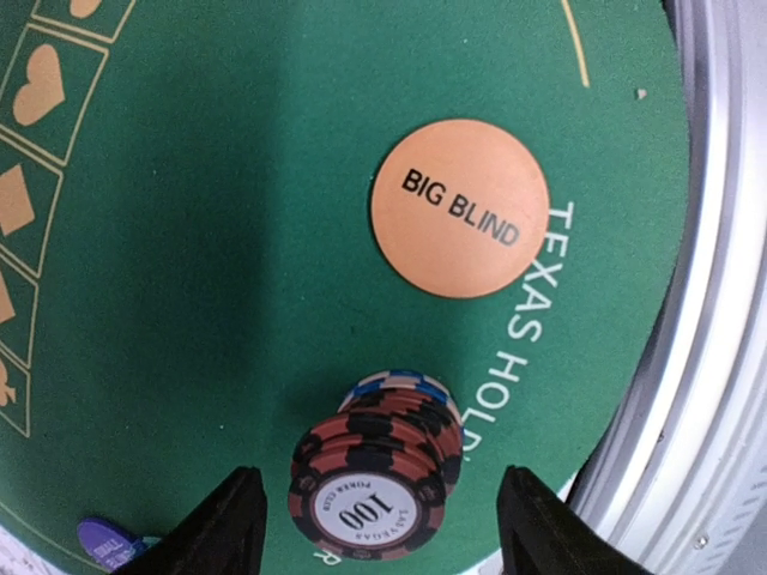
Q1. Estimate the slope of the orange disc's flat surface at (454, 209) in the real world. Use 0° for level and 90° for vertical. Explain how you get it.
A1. Normal (right, down, forward): x=-0.05, y=0.23, z=-0.97
Up: x=-0.02, y=0.24, z=-0.97
Result: 2°

